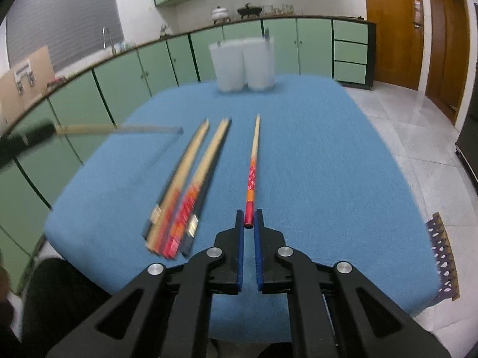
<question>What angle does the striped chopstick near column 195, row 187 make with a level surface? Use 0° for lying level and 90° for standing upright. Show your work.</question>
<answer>Ends: lower column 167, row 258; upper column 227, row 118
Axis, upper to lower (right, down, forward): x=-0.17, y=0.71, z=-0.68
Up: x=-0.16, y=-0.70, z=-0.70
Result: 0 degrees</answer>
